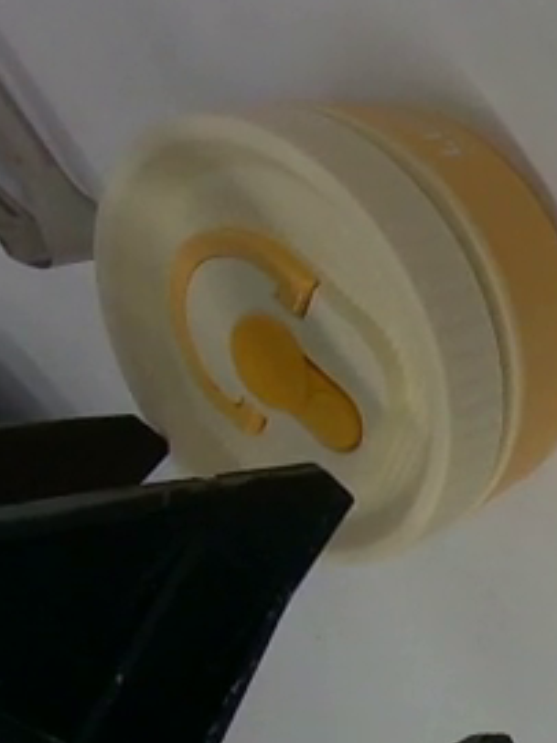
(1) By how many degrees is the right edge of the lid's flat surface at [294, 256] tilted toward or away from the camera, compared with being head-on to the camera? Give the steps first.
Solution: Normal (right, down, forward): x=-0.72, y=0.24, z=-0.66
Result: 46° toward the camera
